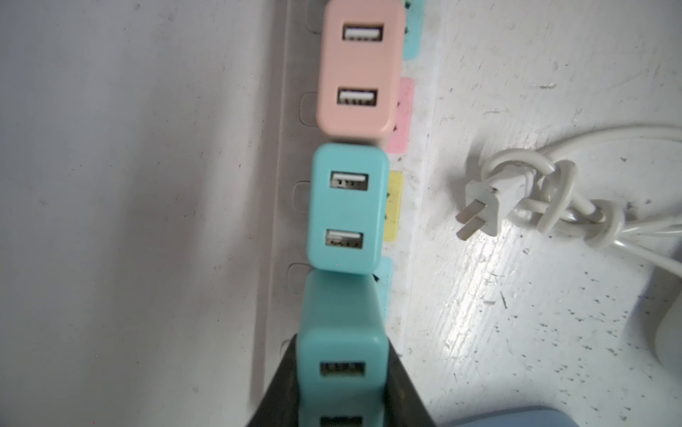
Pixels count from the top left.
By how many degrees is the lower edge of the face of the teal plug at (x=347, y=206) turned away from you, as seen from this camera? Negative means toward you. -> 5
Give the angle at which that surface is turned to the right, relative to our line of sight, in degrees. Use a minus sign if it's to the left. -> -2
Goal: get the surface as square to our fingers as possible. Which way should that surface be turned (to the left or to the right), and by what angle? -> Turn it 5 degrees to the right.
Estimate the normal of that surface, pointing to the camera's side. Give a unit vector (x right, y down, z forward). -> x=-0.06, y=0.11, z=-0.99
